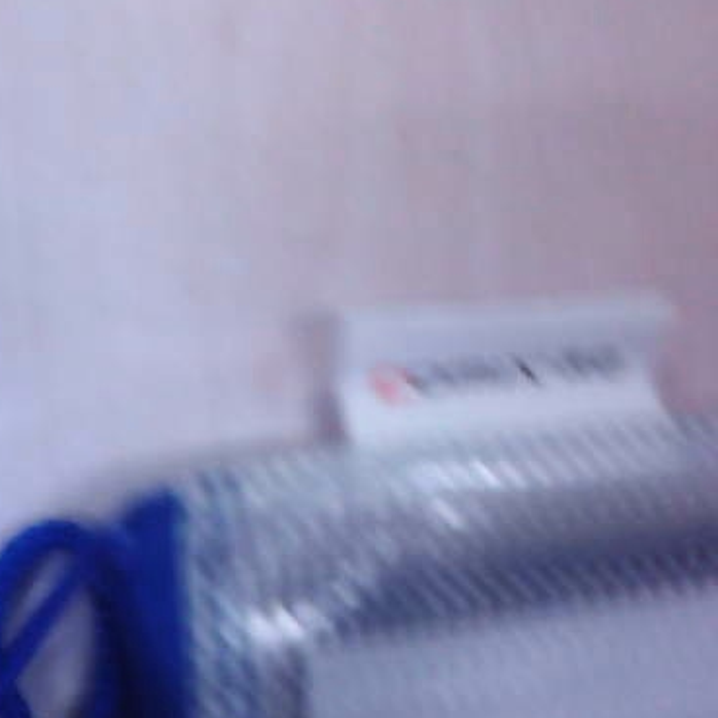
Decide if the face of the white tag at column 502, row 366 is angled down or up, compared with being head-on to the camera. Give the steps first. Normal (right, down, forward): x=0.31, y=-0.16, z=-0.94
Result: up
